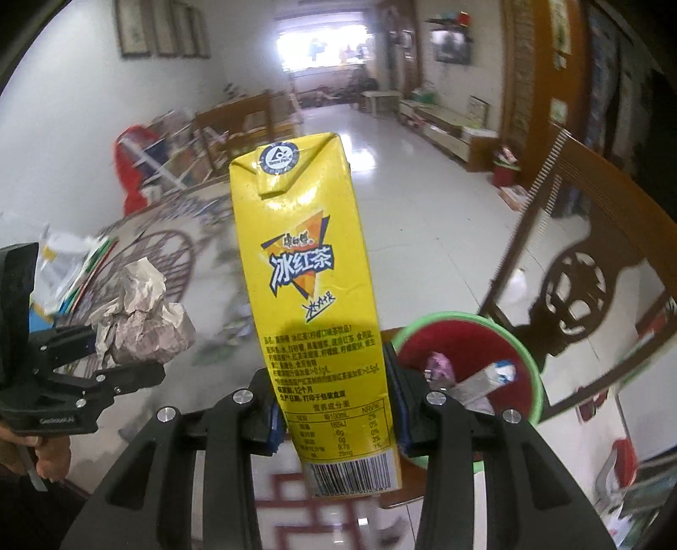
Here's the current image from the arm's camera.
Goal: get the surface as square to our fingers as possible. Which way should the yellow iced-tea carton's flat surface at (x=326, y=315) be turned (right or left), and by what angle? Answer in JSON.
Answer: {"turn": "left", "degrees": 1}
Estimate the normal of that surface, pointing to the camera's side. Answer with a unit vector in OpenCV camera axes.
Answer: (0.01, 0.00, -1.00)
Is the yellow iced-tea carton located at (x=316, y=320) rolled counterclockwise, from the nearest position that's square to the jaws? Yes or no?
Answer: yes
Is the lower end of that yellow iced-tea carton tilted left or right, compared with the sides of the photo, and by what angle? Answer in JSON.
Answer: {"direction": "right", "degrees": 12}
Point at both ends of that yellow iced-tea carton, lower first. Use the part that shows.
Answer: (x=359, y=499) and (x=284, y=138)
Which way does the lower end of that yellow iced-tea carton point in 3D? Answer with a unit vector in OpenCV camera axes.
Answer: (0.19, 0.98, 0.00)
